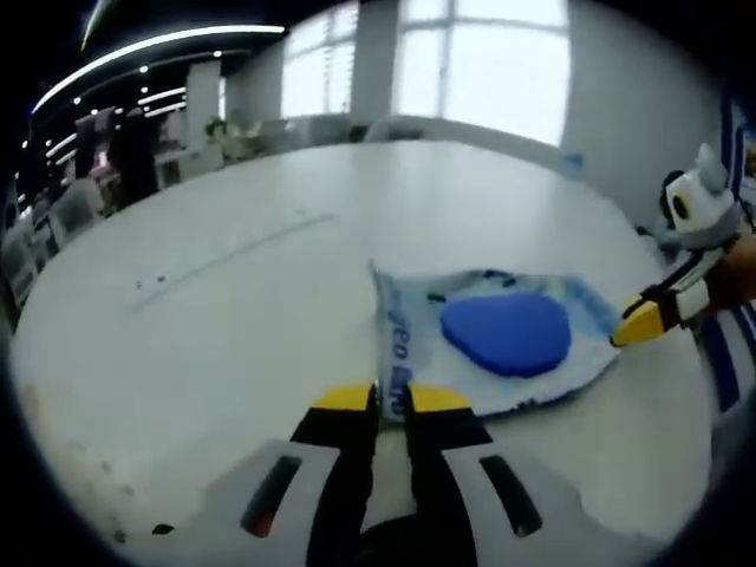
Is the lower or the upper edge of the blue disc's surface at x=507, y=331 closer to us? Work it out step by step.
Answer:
Normal (right, down, forward): [0.04, -0.82, -0.58]
Result: lower
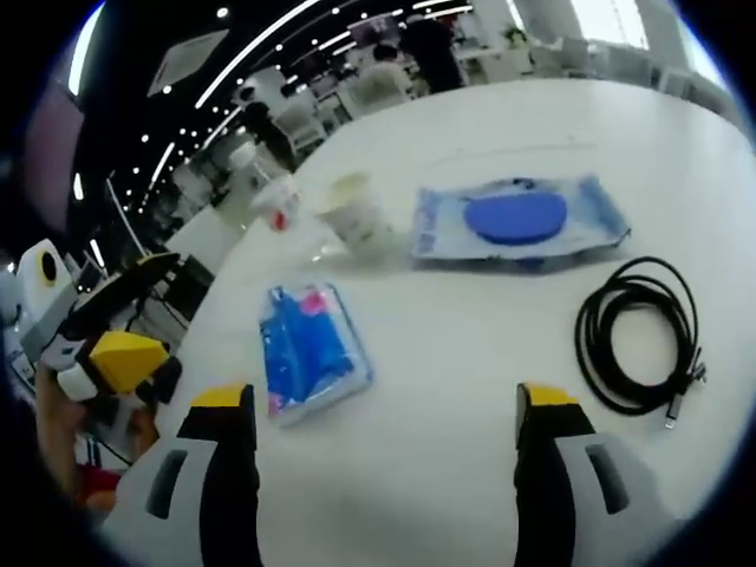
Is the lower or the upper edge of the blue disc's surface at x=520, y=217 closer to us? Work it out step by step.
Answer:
Normal (right, down, forward): [-0.43, -0.60, -0.68]
Result: lower
